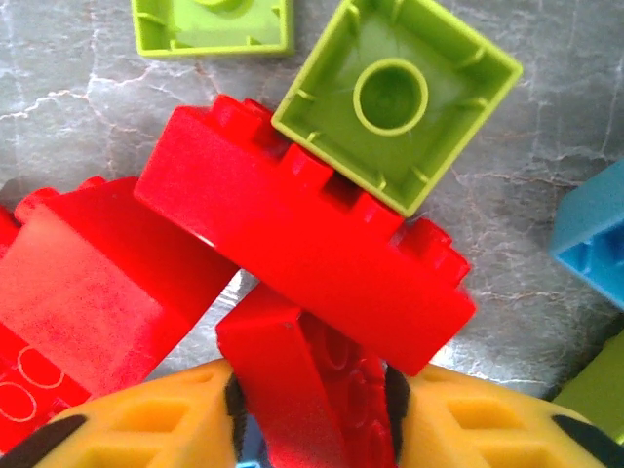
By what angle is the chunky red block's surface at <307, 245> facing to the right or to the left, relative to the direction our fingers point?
Left by 6°.
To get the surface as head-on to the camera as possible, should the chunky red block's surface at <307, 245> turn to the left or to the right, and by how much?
Turn it right by 7°.
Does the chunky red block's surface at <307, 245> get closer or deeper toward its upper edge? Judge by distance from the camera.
Closer.
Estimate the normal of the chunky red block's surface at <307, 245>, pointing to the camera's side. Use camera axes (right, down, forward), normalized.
(-0.11, 0.26, -0.96)
